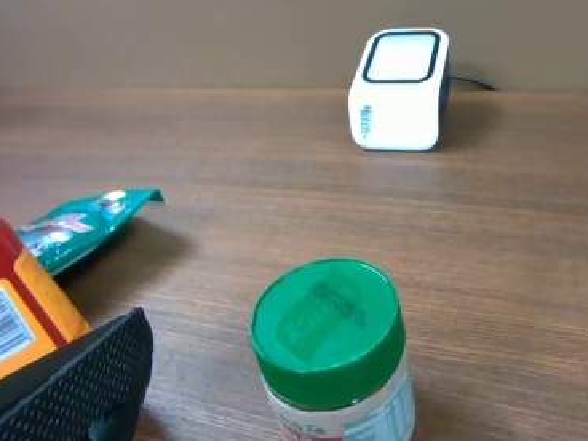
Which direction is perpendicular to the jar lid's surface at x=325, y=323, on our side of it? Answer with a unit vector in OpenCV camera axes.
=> [-0.19, -0.79, -0.59]
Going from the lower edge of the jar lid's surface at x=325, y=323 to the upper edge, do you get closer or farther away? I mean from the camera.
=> farther away
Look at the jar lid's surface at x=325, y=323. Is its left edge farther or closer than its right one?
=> farther
